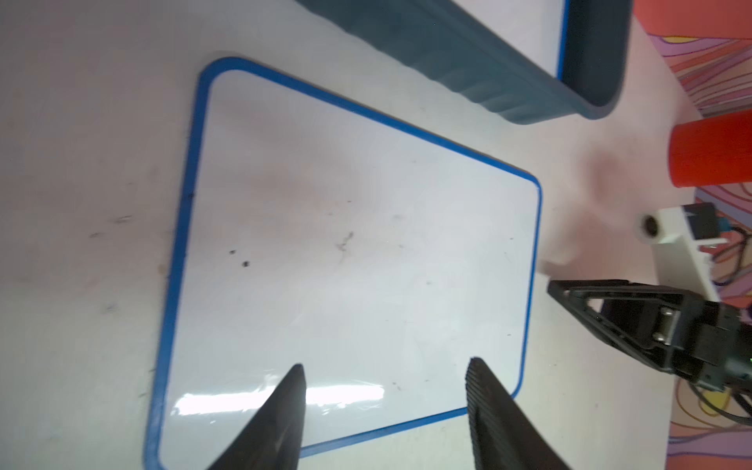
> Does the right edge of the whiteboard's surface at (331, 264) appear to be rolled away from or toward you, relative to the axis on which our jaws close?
away
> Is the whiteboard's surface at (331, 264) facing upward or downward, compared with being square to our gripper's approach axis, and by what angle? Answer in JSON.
{"direction": "up", "degrees": 24}
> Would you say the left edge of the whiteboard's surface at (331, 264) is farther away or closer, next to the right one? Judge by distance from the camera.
closer
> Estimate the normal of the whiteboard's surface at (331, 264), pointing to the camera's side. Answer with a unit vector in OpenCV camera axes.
[0.47, 0.05, -0.88]
